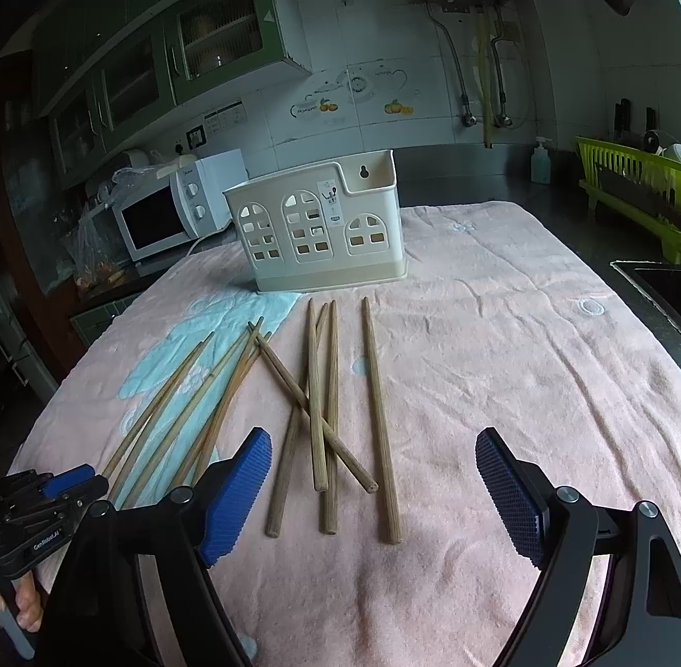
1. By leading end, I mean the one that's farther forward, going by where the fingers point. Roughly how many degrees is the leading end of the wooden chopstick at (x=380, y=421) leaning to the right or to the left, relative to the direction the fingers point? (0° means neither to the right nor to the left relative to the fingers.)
Left by 5°.
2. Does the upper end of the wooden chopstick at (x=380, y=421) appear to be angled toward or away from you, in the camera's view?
Away.
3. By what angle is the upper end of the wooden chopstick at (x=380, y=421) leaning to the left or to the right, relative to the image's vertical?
Left by 7°.
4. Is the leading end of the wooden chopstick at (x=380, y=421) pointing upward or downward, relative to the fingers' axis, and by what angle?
Up by 24°.
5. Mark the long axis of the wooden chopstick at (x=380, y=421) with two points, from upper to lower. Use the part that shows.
(x=364, y=297) and (x=396, y=543)
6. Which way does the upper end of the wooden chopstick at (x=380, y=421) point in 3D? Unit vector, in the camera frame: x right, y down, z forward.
(0.00, -0.58, 0.81)
